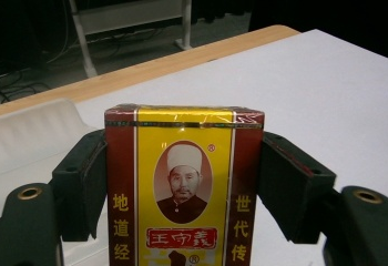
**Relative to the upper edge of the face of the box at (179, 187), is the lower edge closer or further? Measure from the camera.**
Further

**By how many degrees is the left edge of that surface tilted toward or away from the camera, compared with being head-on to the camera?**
Toward by 4°

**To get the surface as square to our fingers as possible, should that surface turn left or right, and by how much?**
Turn it right by 1°

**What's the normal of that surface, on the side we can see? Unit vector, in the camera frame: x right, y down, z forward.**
[0.14, 0.13, -0.98]

